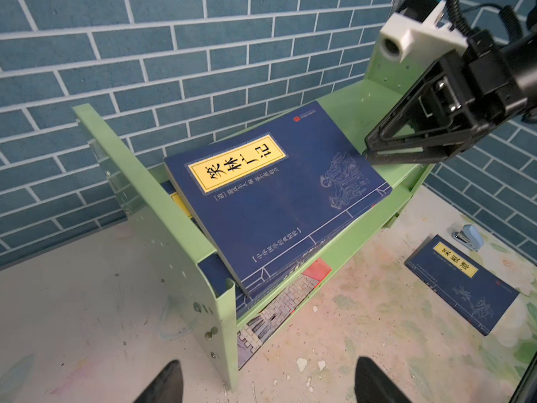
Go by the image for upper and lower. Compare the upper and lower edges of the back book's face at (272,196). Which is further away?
Upper
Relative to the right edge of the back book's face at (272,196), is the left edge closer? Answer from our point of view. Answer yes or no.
Yes
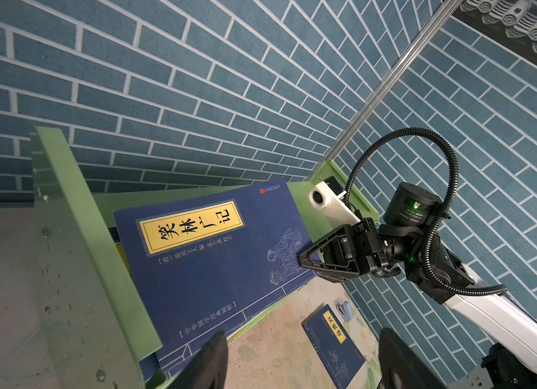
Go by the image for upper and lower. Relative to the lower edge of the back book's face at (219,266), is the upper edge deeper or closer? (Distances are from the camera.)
Deeper
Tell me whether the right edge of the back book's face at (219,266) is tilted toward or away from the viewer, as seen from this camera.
Away
